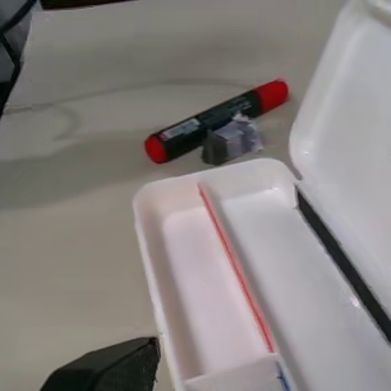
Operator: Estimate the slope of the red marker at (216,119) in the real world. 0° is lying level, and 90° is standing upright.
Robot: 2 deg
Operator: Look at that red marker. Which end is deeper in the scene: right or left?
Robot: the right end
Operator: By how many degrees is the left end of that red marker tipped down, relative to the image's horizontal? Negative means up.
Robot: 26
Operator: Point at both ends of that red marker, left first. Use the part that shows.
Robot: (147,154) and (286,84)
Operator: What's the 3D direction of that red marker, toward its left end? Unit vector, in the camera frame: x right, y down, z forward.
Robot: (-0.77, 0.45, -0.46)
